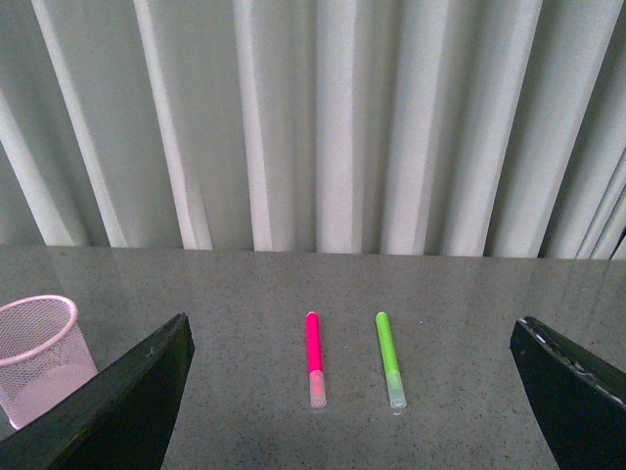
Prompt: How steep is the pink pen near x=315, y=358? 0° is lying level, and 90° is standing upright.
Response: 3 degrees.

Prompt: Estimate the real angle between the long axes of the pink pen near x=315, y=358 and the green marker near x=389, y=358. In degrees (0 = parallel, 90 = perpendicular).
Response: 4 degrees.

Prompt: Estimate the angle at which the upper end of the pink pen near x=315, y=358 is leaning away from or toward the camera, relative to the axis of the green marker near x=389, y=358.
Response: 0 degrees.

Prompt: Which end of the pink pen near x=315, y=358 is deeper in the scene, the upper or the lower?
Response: The upper end.

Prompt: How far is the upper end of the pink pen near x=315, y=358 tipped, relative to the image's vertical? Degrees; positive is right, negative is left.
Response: -4

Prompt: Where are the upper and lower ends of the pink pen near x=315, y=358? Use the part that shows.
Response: x=311, y=311 and x=318, y=407

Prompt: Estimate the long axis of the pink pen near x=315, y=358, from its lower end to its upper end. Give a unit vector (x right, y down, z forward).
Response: (-0.05, -0.51, 0.86)

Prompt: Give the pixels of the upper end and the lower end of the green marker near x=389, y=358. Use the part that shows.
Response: x=380, y=312 and x=398, y=408

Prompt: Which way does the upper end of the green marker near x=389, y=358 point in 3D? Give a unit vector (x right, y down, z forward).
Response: (0.02, -0.50, 0.87)

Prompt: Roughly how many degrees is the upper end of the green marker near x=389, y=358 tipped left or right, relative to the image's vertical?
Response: Left by 11 degrees.

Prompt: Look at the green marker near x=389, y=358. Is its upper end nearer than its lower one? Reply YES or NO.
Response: NO

